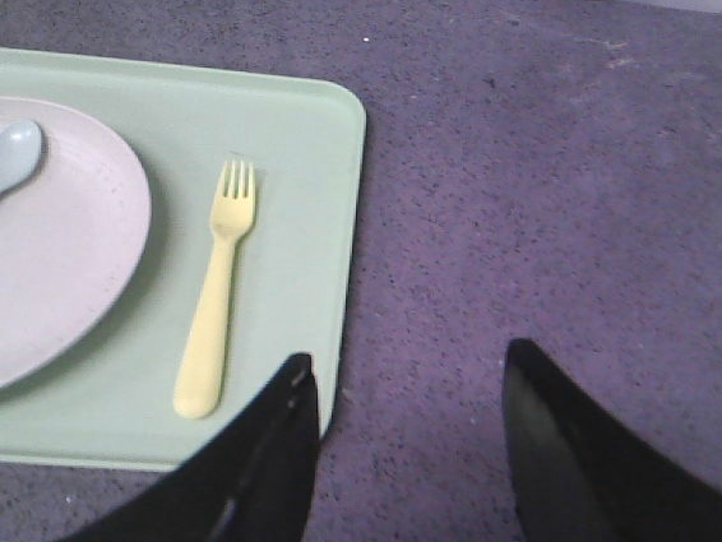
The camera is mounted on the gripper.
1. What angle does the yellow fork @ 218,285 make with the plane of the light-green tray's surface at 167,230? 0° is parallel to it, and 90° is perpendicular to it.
2 degrees.
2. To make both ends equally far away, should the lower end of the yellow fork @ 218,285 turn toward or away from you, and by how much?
Turn it away from me by 30 degrees.
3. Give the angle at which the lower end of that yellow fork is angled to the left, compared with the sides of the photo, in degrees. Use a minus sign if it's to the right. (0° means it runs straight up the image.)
11
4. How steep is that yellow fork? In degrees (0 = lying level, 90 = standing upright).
1 degree.
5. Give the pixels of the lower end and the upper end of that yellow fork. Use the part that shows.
191,418 and 242,161
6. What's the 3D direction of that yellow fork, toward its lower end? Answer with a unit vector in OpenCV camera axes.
[-0.04, 0.86, -0.51]
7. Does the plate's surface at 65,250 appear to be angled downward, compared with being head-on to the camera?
No.
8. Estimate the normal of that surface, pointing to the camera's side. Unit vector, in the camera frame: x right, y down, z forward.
[0.02, -0.48, -0.87]
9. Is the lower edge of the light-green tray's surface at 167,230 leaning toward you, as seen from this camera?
Yes.
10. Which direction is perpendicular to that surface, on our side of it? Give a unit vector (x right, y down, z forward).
[0.01, -0.49, -0.87]
